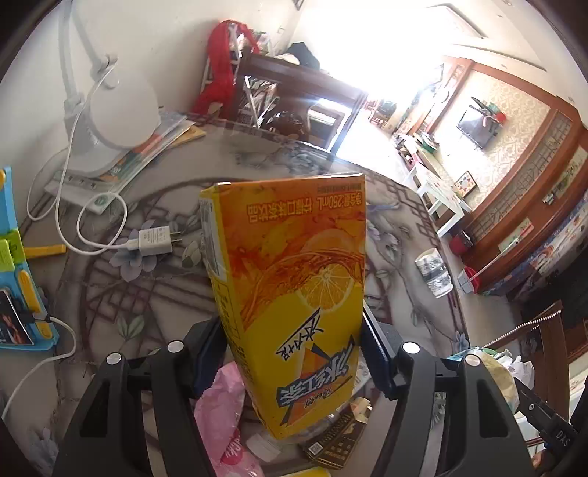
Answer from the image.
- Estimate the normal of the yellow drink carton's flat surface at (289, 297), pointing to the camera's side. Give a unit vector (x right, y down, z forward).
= (0.48, 0.18, -0.86)
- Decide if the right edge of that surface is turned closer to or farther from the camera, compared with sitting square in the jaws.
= Farther.
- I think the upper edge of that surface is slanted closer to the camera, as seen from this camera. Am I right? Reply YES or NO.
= YES
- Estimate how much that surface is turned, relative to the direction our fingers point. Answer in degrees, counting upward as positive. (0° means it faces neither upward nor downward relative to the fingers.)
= 2
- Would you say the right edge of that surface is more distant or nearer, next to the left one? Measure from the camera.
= More distant.
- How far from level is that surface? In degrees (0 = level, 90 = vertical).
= 48°.
